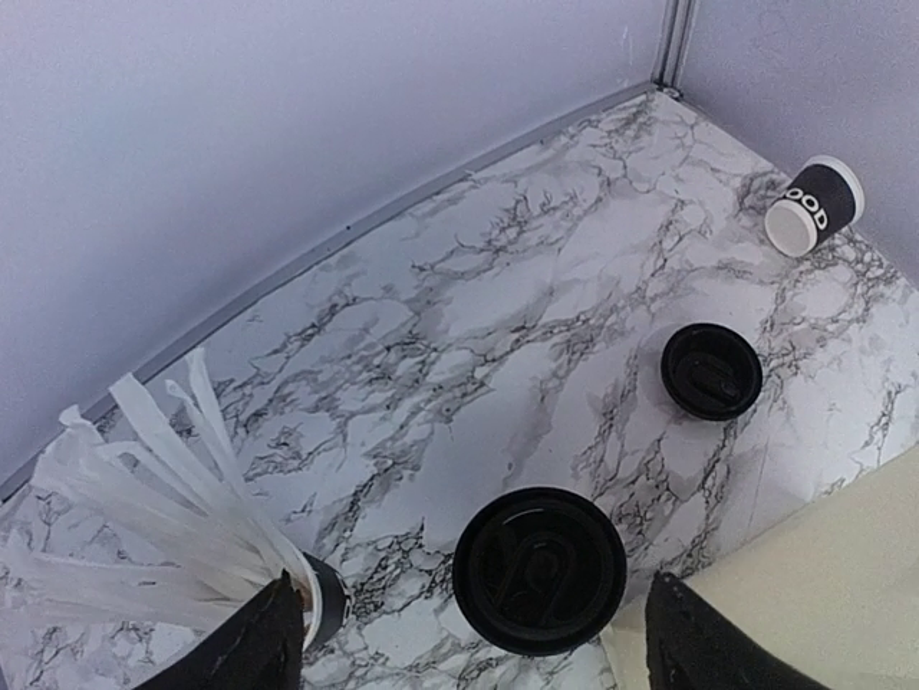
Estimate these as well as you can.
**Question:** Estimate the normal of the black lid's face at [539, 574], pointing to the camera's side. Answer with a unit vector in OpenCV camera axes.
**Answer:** x=-0.09, y=-0.51, z=-0.85

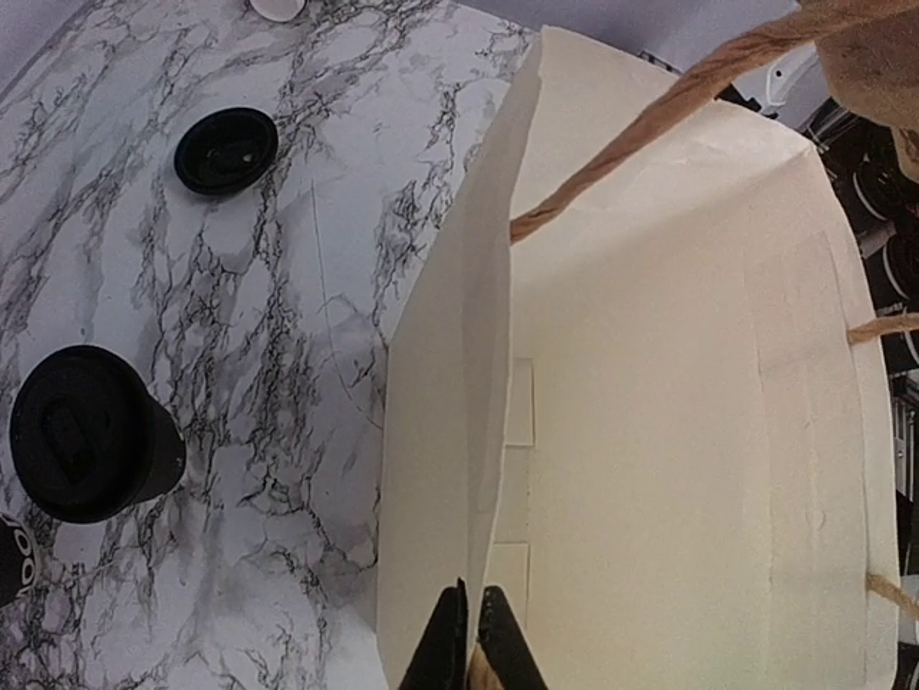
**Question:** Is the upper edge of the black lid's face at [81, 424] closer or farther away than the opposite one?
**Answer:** Farther away

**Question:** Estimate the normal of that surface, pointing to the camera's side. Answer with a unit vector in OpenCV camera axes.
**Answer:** x=0.23, y=-0.32, z=-0.92

